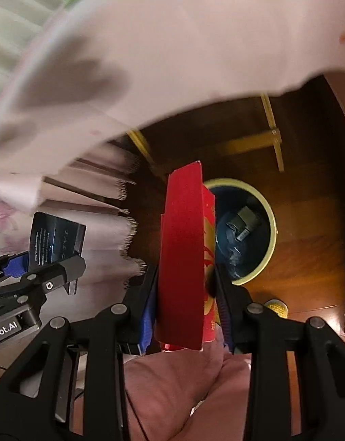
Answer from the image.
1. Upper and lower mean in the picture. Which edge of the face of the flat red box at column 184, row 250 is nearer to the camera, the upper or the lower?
Lower.
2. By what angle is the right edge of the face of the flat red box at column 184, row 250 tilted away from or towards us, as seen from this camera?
Towards by 26°.
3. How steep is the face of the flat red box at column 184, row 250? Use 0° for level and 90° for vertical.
19°.
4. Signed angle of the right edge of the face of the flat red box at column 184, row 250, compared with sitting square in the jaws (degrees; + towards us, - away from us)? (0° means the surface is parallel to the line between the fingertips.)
24
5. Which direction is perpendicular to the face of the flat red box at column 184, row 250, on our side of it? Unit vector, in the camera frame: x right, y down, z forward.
x=-0.46, y=-0.37, z=-0.80
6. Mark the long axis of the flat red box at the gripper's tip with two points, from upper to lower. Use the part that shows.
column 190, row 160 and column 179, row 351
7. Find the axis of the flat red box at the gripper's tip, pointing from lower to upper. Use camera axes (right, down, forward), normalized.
x=0.08, y=-0.92, z=0.38
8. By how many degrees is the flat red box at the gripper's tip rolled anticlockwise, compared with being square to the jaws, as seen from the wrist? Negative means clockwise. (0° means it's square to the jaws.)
-3
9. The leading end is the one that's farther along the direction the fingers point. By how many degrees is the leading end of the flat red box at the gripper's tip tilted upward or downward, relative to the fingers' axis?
Up by 50°.
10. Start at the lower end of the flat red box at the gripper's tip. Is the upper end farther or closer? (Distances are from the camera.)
Farther.
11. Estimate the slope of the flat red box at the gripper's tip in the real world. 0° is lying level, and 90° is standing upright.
18°.
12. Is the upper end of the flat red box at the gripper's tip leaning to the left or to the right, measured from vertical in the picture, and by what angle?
Right by 3°.
